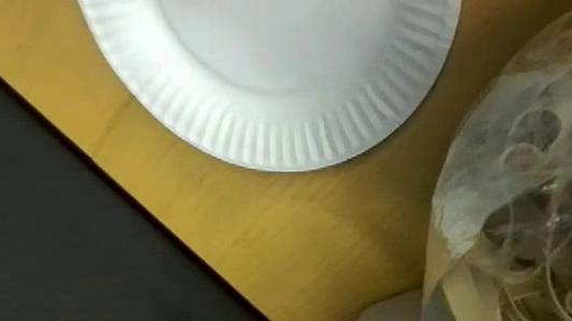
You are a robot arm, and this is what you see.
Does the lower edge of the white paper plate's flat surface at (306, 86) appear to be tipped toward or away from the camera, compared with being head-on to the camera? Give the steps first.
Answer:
Normal (right, down, forward): (-0.41, 0.31, -0.86)
Result: Away from the camera.
